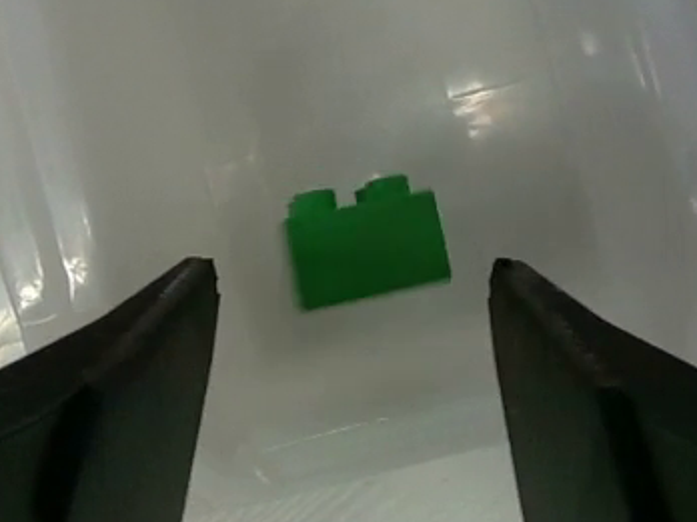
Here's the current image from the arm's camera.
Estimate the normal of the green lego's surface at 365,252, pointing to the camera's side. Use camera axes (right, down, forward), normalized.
(-0.02, 0.18, -0.98)
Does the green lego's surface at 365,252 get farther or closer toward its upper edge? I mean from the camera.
Closer.
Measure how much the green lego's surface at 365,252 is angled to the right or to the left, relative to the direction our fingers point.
0°.
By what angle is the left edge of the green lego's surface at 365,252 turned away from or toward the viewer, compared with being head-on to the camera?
0°.
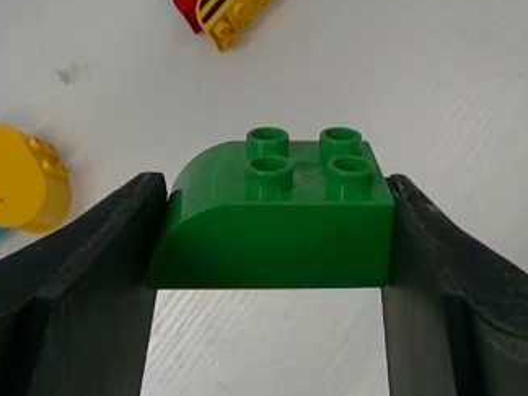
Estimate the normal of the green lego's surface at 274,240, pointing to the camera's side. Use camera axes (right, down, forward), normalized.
(0.01, 0.49, -0.87)
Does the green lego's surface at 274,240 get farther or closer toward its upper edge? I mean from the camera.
Closer.
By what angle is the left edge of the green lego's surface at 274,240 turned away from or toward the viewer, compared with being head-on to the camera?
Toward by 2°.
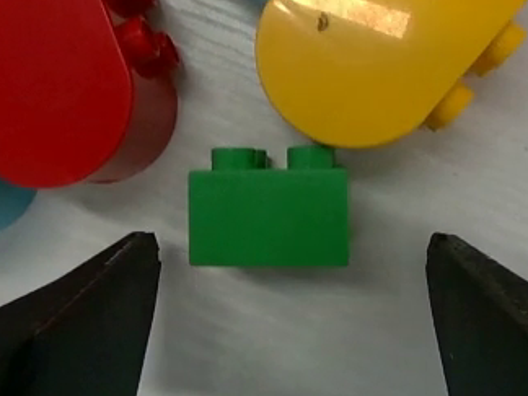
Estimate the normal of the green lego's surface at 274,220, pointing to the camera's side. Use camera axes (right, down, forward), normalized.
(-0.15, 0.07, -0.99)
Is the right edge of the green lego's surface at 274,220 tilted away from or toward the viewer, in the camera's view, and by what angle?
Toward by 8°.
